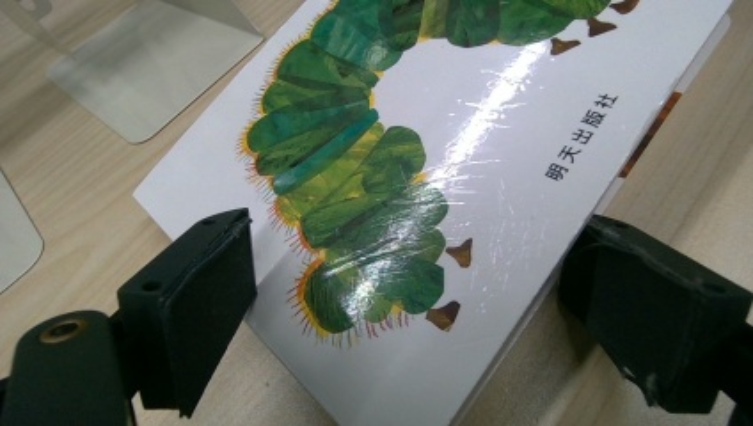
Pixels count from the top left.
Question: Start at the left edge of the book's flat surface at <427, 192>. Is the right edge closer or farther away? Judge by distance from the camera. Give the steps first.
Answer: Normal (right, down, forward): [-0.31, -0.36, -0.88]
Result: Closer

